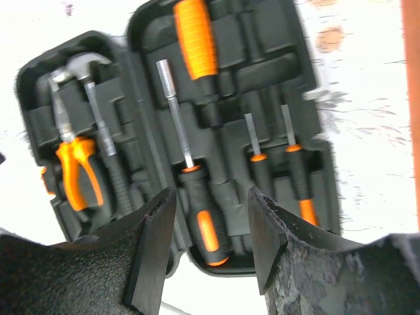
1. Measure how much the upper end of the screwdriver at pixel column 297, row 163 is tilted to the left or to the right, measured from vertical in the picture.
12° left
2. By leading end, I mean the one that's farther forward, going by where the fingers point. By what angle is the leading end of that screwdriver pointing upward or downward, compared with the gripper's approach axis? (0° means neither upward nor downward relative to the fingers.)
43° up
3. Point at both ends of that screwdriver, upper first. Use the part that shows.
column 283, row 101 and column 310, row 227
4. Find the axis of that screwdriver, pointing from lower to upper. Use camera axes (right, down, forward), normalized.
(-0.23, -0.97, -0.03)
